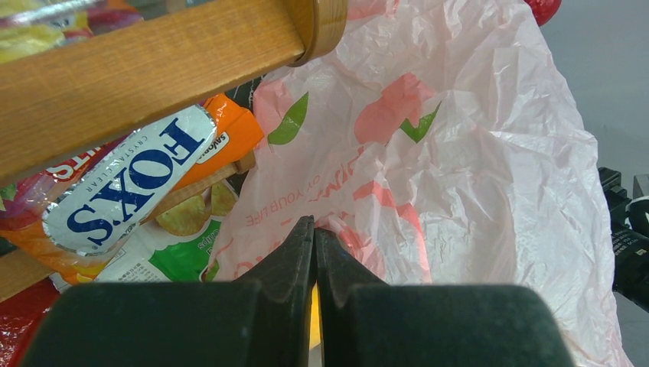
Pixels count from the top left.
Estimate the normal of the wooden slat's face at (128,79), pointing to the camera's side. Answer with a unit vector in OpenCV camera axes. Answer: [0.46, -0.02, -0.89]
